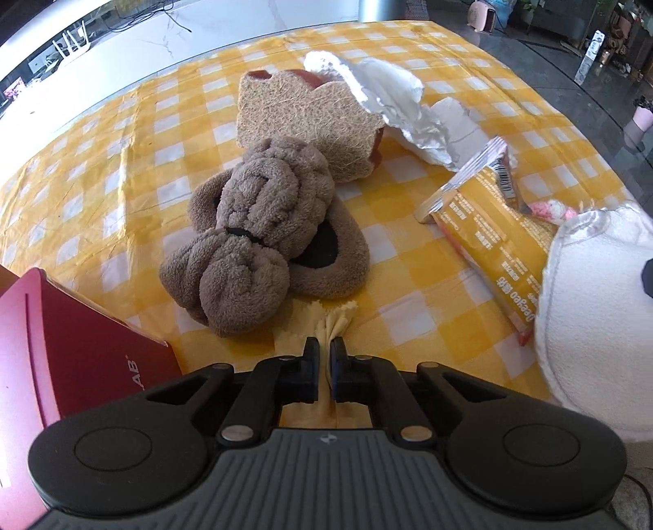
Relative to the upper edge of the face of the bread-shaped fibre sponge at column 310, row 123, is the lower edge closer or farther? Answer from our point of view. farther
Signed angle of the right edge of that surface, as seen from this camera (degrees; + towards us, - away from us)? 26
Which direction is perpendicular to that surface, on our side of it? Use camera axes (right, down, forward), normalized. (-0.38, 0.58, -0.72)
